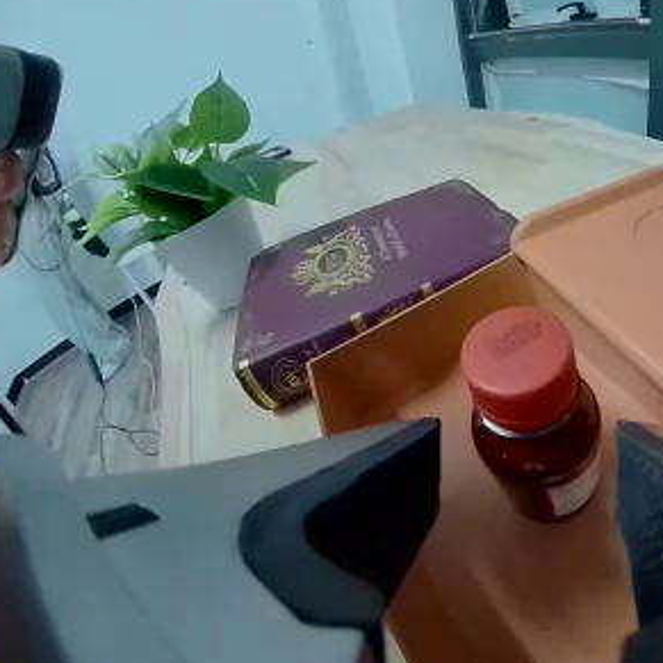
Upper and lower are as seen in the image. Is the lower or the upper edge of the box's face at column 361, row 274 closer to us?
Lower.
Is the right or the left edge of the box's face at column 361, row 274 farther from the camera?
Left.
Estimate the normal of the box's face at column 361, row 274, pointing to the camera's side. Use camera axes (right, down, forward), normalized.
(-0.42, -0.68, -0.60)
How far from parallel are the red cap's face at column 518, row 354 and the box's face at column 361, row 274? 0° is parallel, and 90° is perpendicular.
4°.
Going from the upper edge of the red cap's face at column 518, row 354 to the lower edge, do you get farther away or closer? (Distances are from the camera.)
Closer.
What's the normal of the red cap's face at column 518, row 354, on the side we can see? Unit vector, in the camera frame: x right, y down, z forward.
(-0.45, -0.63, -0.63)
